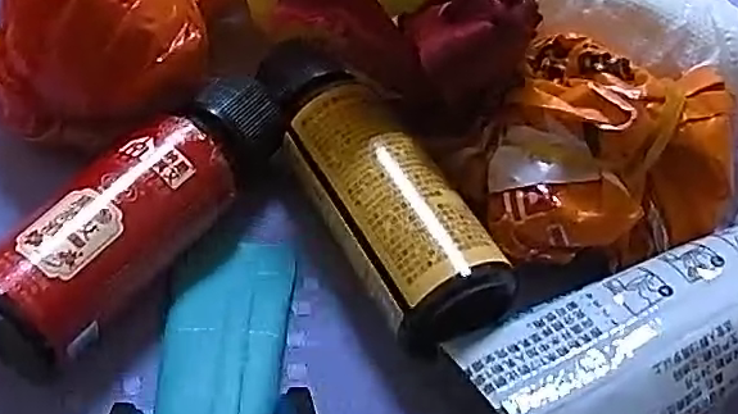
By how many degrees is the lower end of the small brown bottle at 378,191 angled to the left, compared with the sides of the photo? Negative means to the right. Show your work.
Ends: lower 475,338; upper 276,47
Result: -34
